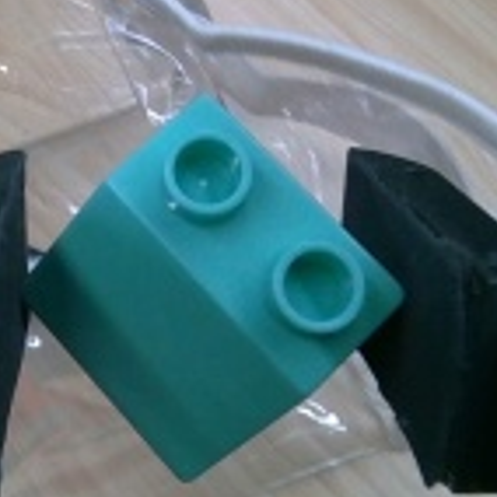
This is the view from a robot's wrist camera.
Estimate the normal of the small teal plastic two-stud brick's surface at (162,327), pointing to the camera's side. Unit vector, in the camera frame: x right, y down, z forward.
(-0.29, 0.36, -0.89)
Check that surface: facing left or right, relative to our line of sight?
left
